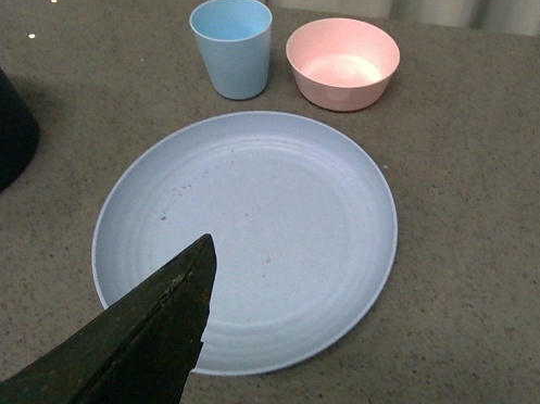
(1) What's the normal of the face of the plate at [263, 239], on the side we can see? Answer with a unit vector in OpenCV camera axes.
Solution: x=-0.06, y=-0.55, z=-0.83
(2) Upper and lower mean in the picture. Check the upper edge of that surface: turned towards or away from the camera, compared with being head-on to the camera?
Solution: away
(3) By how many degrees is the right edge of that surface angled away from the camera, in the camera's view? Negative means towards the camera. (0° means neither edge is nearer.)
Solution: -5
